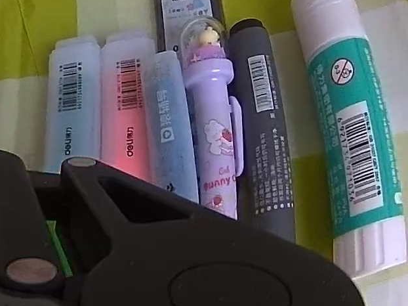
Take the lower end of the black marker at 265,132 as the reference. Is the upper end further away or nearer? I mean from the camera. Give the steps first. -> Ends: upper 244,20; lower 273,245
Axis, lower to upper (right, down, forward): x=-0.11, y=-0.95, z=0.28
Result: further away
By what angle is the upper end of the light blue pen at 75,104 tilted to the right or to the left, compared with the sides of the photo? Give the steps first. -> Ends: upper 77,35; lower 69,173
Result: 3° right
